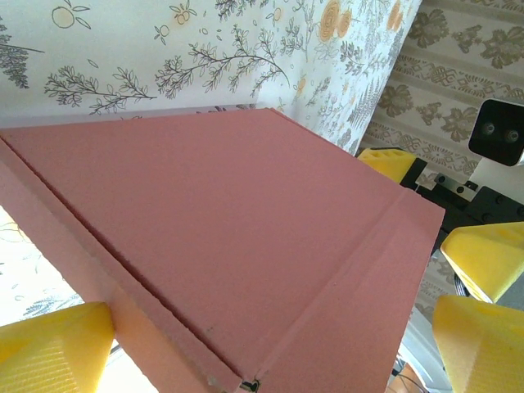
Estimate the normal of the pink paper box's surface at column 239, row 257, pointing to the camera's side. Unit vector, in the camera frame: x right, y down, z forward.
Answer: x=0.33, y=-0.78, z=-0.53
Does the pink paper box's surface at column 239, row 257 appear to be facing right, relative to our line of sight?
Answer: Yes.
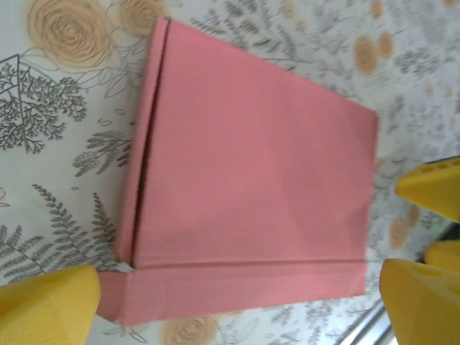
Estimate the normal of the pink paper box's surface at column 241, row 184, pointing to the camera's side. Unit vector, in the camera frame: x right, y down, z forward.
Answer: x=0.53, y=-0.04, z=-0.85
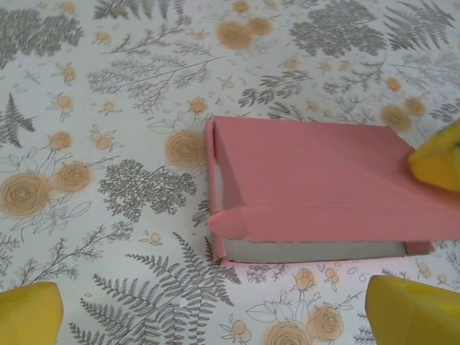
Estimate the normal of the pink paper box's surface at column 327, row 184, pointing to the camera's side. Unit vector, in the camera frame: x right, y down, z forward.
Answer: x=0.15, y=-0.81, z=-0.56
